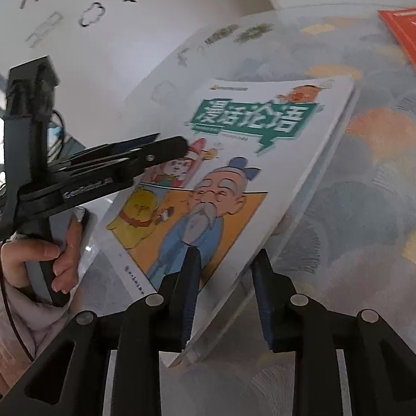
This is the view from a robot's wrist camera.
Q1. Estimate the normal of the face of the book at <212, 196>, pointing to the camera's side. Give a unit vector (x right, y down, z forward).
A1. (-0.55, -0.46, -0.70)

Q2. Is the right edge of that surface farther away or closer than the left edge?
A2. Closer.

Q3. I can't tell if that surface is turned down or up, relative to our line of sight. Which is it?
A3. Up.

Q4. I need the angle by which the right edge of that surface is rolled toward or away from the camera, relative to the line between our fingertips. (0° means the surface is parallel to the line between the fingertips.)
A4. Toward by 30 degrees.

